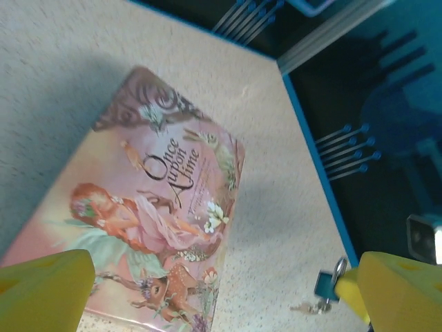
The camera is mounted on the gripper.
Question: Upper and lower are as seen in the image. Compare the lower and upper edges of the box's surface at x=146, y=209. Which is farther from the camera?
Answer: upper

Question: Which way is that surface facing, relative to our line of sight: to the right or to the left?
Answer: right

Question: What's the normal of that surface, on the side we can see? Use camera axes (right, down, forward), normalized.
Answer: x=0.65, y=-0.35, z=-0.68

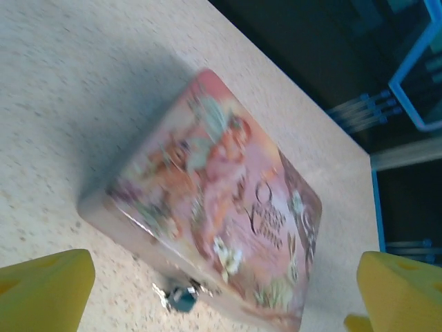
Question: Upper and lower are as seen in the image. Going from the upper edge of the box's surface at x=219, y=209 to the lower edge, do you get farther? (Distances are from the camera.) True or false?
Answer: false

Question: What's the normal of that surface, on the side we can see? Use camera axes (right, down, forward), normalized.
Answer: x=0.66, y=-0.23, z=-0.71

